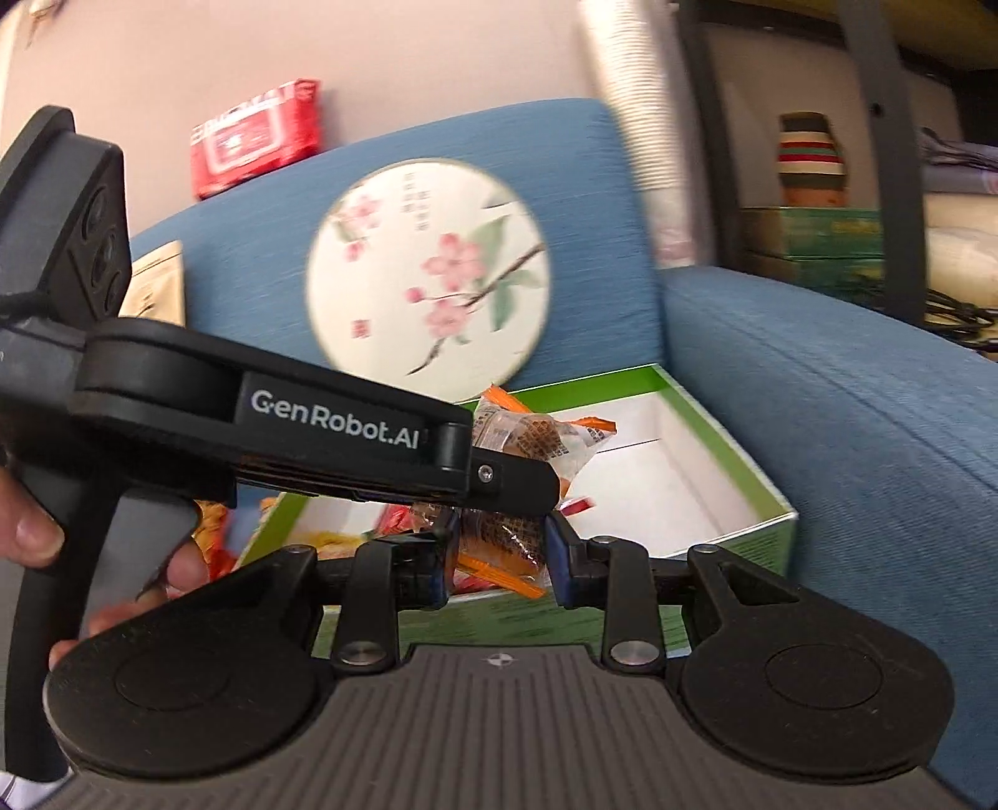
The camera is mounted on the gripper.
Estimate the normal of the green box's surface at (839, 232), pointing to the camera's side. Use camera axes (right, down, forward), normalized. (-0.16, 0.34, -0.93)
